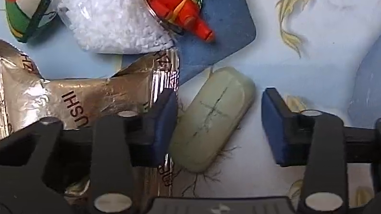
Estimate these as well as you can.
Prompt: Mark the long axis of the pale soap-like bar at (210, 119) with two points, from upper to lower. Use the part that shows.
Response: (239, 71) and (181, 166)

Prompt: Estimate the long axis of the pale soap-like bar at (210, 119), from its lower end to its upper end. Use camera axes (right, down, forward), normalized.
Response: [0.52, -0.85, -0.04]

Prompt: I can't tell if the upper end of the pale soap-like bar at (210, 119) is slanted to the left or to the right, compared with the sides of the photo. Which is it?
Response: to the right

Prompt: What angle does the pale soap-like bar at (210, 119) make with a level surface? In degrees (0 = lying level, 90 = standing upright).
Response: 2 degrees

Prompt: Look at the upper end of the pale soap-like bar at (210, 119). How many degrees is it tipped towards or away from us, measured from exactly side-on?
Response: towards us by 2 degrees

